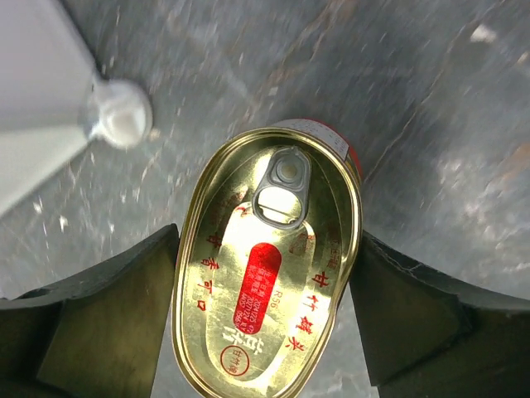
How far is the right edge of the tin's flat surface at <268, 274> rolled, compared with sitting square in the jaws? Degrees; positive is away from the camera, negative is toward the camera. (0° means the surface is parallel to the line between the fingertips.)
-14
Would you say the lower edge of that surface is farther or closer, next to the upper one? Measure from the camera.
Farther.
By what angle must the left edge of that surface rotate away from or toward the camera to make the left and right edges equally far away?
Turn it toward the camera by 14 deg.
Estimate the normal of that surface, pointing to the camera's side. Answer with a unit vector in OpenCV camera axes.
[-0.24, 0.13, -0.96]
